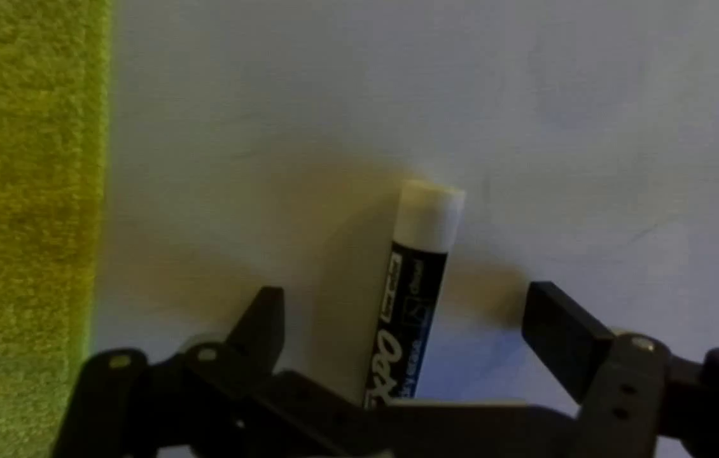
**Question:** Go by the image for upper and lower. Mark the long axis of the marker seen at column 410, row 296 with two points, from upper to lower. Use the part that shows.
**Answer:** column 434, row 183 and column 385, row 414

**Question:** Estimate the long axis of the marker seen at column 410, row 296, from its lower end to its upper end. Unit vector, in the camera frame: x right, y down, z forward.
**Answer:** x=0.17, y=-0.96, z=-0.20

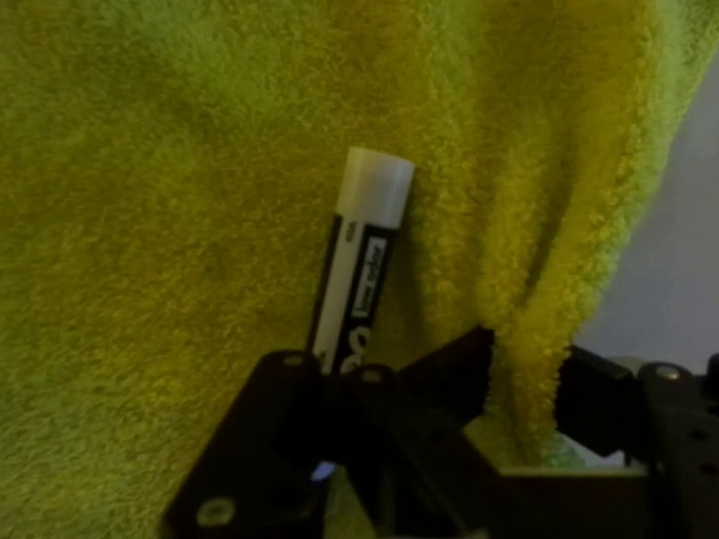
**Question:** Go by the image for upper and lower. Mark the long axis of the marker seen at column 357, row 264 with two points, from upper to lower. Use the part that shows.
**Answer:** column 383, row 153 and column 330, row 375

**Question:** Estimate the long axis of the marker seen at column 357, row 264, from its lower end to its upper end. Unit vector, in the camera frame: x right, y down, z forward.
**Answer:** x=0.23, y=-0.97, z=-0.12

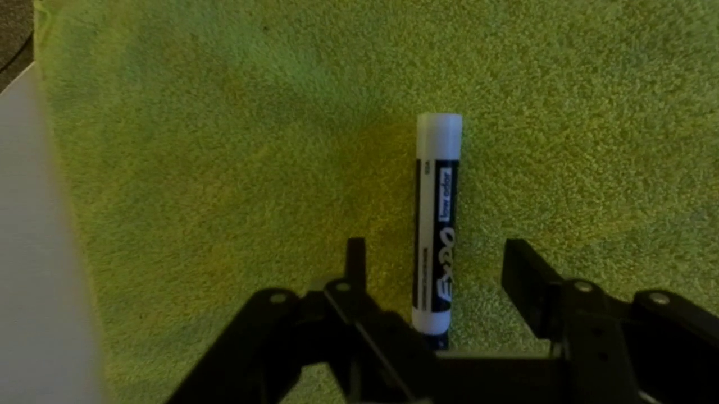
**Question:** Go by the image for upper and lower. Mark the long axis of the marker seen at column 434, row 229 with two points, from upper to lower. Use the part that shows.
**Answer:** column 439, row 113 and column 430, row 348

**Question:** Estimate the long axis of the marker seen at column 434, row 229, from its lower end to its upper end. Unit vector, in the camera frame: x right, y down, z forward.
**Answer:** x=0.01, y=-0.99, z=-0.15

